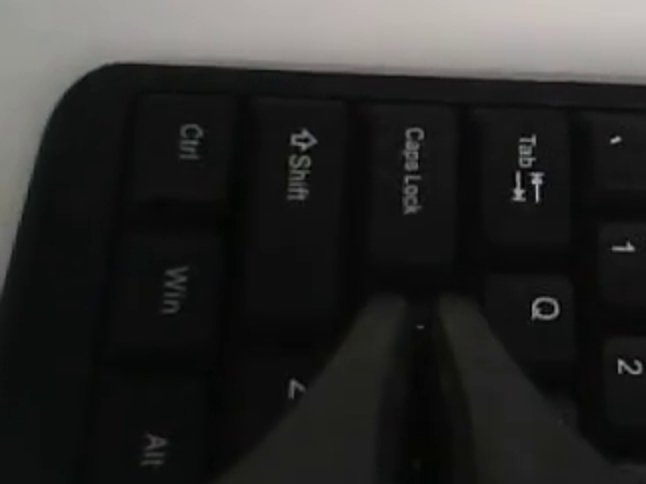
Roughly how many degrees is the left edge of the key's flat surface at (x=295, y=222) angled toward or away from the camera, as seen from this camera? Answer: Away from the camera by 3 deg
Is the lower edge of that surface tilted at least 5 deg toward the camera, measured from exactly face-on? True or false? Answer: True
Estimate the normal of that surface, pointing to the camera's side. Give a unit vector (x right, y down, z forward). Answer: x=-0.02, y=-0.24, z=-0.97
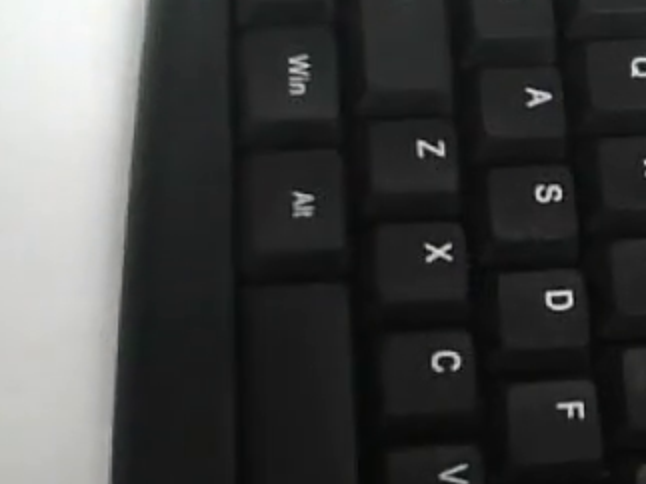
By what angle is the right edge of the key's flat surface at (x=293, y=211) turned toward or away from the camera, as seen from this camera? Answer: Toward the camera by 15 deg
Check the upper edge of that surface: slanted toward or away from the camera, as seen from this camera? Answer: Away from the camera
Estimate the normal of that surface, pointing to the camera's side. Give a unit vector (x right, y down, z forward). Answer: x=-0.20, y=-0.41, z=-0.89
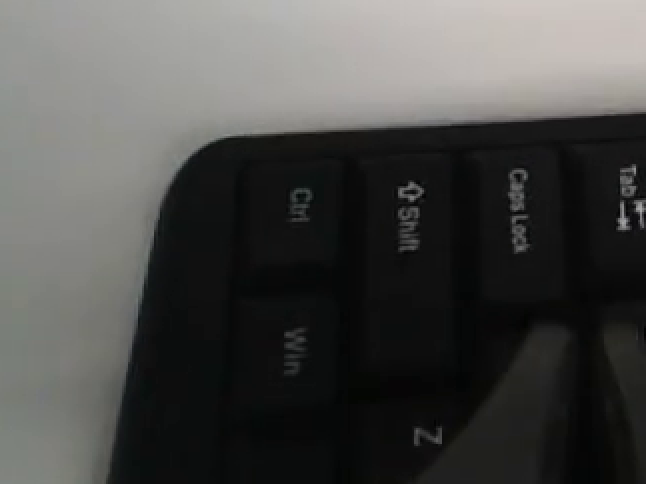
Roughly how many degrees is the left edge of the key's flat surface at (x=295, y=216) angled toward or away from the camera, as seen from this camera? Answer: Away from the camera by 19 deg
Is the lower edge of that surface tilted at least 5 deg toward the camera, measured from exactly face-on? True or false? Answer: True
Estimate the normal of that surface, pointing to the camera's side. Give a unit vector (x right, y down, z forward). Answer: x=-0.28, y=-0.39, z=-0.88
